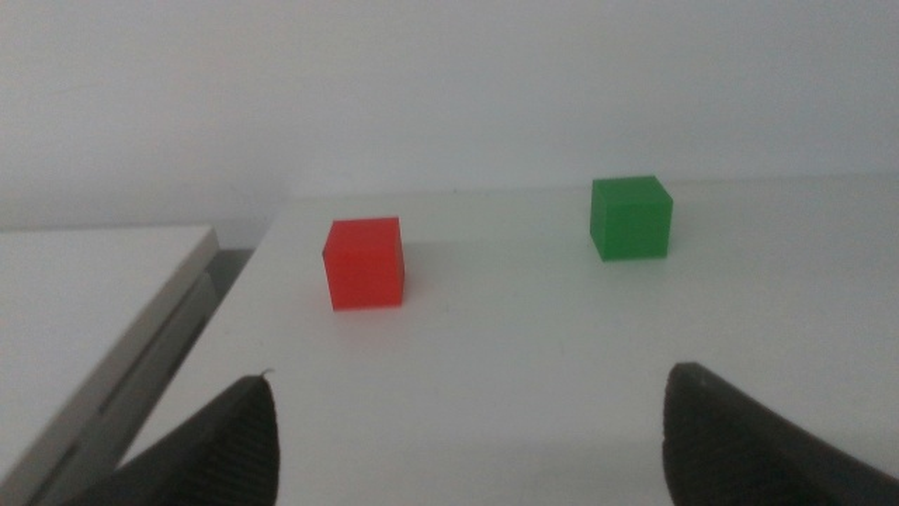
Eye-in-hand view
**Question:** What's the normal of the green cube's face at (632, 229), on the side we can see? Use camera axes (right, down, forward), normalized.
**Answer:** x=-0.03, y=0.56, z=-0.83

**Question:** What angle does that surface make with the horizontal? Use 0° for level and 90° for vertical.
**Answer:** 85 deg

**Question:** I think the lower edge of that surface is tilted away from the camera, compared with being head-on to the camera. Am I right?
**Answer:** yes

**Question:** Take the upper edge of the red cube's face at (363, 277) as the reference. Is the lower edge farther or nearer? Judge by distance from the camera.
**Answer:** farther

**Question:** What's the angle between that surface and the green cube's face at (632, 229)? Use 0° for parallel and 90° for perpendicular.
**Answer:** 5 deg

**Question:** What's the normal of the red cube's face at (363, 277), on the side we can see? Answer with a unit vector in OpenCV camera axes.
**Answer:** x=0.04, y=0.52, z=-0.85

